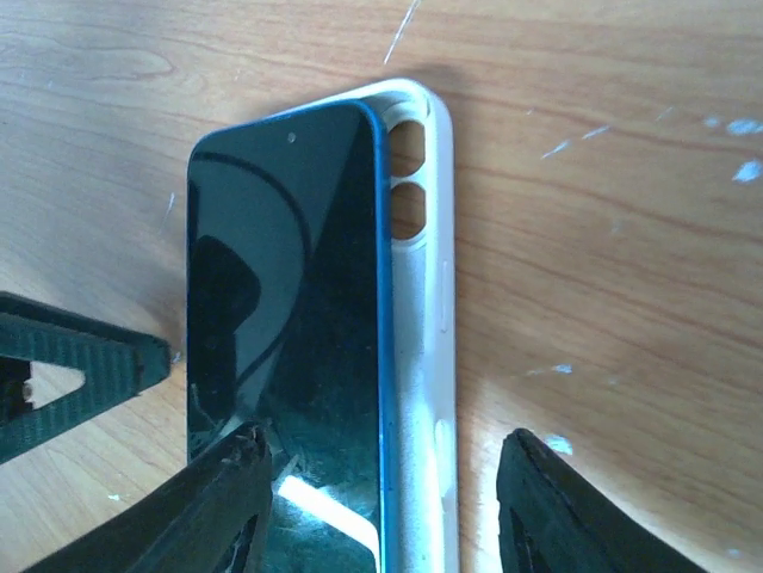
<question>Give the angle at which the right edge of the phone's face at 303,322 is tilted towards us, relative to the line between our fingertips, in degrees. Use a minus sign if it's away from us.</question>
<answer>28</answer>
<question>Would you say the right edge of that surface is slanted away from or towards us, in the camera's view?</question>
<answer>Towards us</answer>
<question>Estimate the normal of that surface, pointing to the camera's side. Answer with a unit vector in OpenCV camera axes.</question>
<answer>(-0.49, 0.01, -0.87)</answer>
